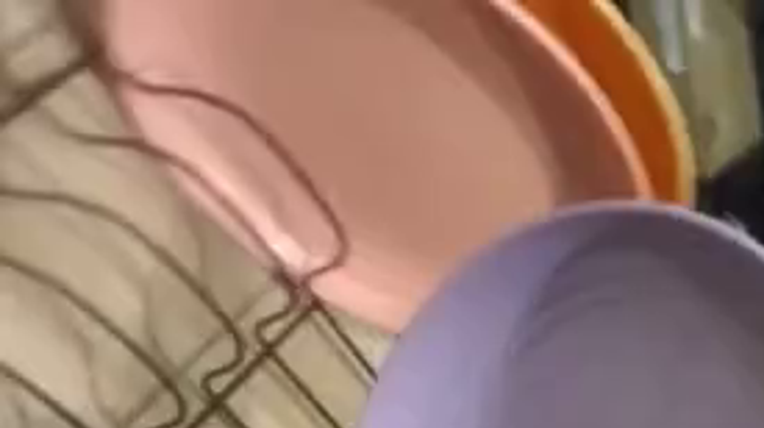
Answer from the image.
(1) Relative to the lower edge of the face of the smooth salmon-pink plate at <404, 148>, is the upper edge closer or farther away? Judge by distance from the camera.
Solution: closer
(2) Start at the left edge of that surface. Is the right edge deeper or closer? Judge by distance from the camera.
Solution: closer
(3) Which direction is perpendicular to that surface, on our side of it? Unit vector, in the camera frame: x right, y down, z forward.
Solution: x=-0.36, y=0.63, z=-0.69
